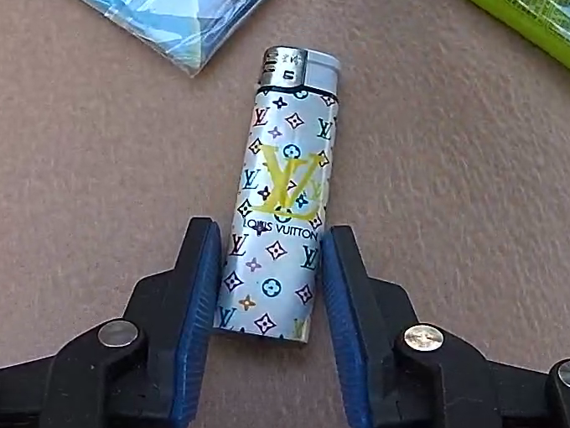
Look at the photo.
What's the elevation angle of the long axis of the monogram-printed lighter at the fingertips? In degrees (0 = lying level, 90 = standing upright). 2°
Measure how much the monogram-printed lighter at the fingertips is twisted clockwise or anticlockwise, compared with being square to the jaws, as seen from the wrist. clockwise by 15°
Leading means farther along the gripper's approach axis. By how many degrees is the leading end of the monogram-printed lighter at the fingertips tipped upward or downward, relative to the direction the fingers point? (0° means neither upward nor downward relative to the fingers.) upward by 46°
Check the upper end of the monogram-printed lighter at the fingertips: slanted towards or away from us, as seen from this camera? away from us
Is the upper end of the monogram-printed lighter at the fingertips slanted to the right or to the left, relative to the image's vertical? to the right
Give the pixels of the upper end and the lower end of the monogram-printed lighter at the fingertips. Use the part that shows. column 309, row 49 and column 253, row 337
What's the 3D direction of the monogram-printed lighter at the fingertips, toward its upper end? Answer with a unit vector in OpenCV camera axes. (0.18, -0.94, 0.29)
